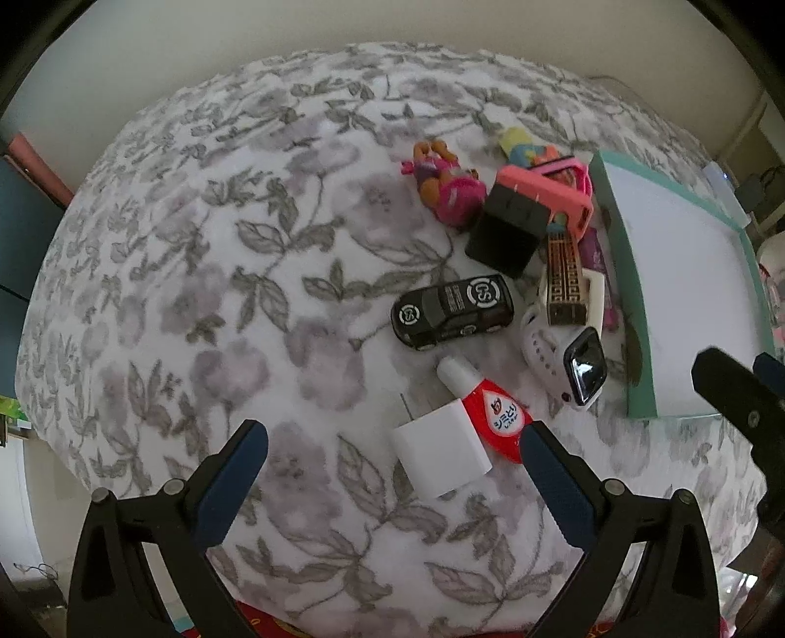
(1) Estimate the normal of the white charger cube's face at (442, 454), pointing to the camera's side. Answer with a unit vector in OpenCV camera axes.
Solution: [-0.08, -0.30, -0.95]
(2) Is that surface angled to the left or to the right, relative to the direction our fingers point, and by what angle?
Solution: 6° left.
